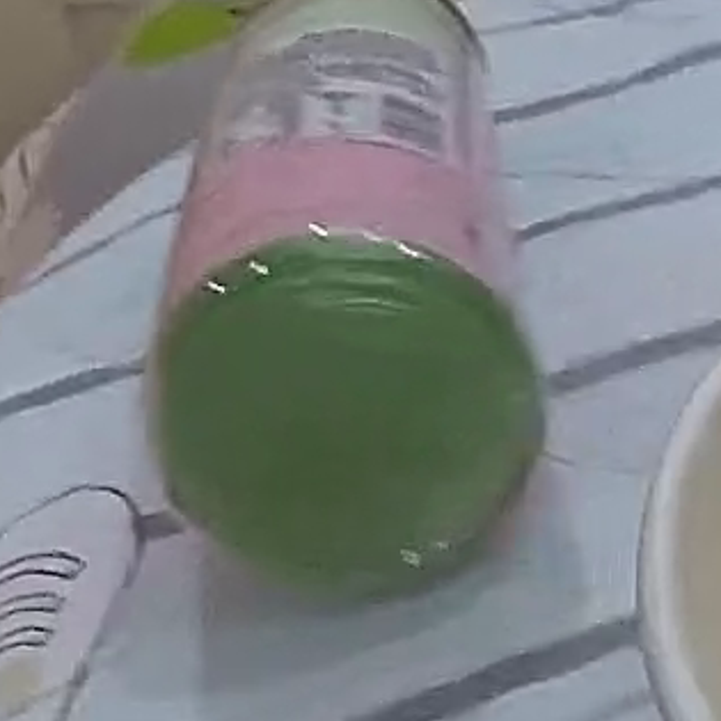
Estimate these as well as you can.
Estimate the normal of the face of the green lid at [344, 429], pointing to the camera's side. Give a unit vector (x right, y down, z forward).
[0.03, 0.49, -0.87]

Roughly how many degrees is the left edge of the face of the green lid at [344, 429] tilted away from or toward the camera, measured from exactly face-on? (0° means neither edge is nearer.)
Toward by 2°.

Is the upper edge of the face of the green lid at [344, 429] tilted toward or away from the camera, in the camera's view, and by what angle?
Toward by 32°.

